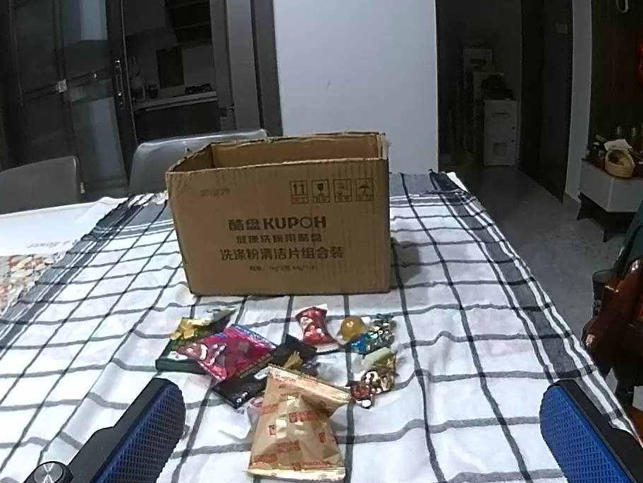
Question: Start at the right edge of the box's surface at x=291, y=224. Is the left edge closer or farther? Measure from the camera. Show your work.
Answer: Normal (right, down, forward): x=-0.11, y=0.44, z=-0.89
Result: farther

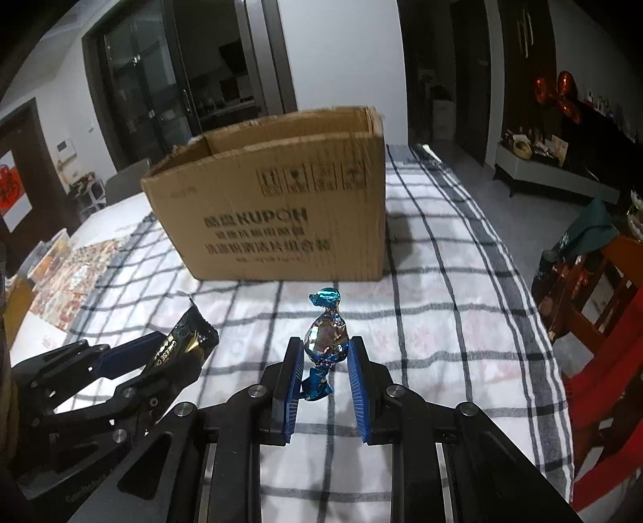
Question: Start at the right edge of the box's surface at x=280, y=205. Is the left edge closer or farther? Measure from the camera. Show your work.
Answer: Normal (right, down, forward): x=-0.13, y=0.71, z=-0.70
Result: farther

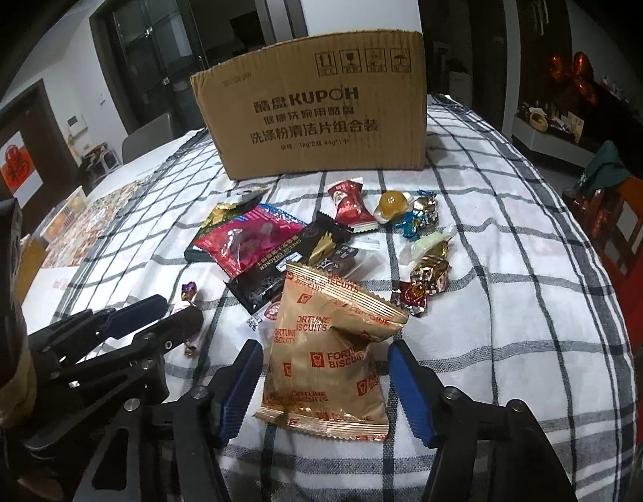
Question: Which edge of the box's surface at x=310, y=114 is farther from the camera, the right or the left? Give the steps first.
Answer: Normal (right, down, forward): x=-0.17, y=0.76, z=-0.63
Result: left

